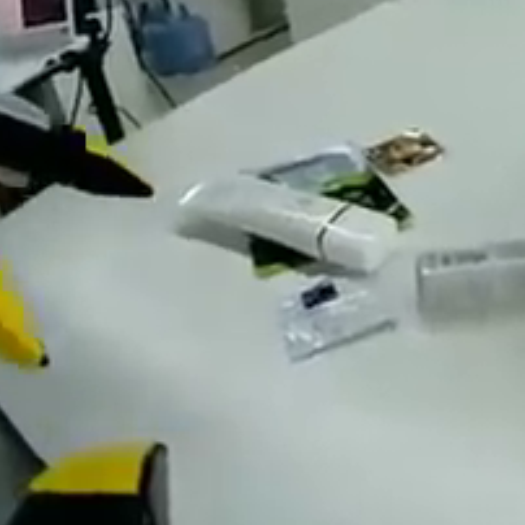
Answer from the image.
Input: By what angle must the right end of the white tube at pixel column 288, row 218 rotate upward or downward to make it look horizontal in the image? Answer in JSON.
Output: {"turn": "up", "degrees": 17}
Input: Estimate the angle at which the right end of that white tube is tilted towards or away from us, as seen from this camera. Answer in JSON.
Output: {"direction": "towards", "degrees": 43}
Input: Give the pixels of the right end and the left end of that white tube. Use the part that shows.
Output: column 392, row 250 and column 185, row 185
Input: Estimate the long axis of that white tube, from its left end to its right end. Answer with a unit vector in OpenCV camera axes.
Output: [0.69, 0.27, -0.67]
